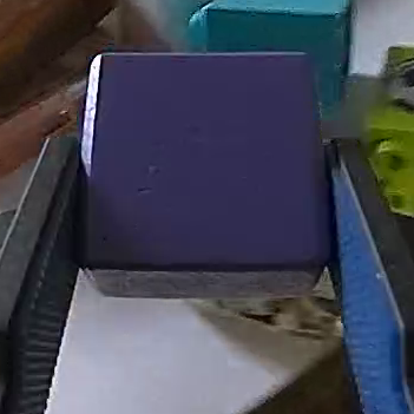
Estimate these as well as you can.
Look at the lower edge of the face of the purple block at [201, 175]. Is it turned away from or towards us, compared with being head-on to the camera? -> towards
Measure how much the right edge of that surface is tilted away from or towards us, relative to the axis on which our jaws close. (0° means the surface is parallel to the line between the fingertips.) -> 3° towards
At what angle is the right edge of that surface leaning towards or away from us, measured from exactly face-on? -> 2° towards
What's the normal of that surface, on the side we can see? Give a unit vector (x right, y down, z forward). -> [-0.03, -0.32, -0.95]
